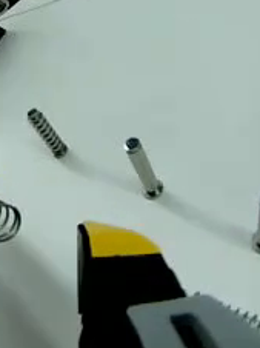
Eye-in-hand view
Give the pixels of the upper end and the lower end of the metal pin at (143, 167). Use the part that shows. (129, 138) and (156, 196)
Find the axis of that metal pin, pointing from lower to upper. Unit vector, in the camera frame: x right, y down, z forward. [-0.31, -0.56, -0.77]
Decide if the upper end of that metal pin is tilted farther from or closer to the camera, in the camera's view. Closer.
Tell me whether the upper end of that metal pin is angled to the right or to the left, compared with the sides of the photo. Left.
